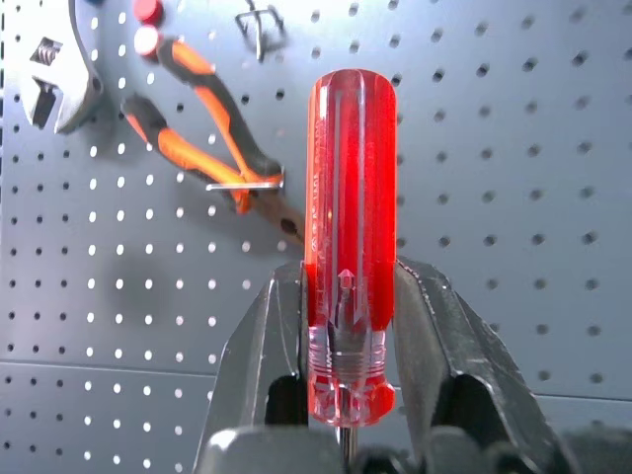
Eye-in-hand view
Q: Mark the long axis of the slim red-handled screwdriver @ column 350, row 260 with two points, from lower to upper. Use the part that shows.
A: column 348, row 460 and column 352, row 69
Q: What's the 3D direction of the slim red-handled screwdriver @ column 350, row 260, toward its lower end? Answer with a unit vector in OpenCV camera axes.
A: x=-0.01, y=1.00, z=-0.02
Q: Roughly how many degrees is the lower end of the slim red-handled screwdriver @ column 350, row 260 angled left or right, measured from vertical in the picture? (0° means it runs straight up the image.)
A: left by 1°
